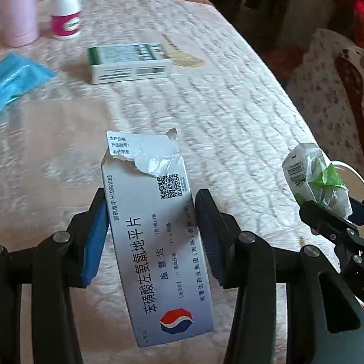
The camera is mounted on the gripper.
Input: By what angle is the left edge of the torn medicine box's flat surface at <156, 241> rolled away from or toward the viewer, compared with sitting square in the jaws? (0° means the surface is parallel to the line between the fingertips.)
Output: 10 degrees toward
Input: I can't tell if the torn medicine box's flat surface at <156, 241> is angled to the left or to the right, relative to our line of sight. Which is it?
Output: Right
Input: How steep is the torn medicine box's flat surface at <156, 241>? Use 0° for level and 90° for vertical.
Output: 13 degrees
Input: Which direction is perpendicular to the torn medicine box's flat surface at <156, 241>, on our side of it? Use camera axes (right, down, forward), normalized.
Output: (0.31, -0.22, -0.93)
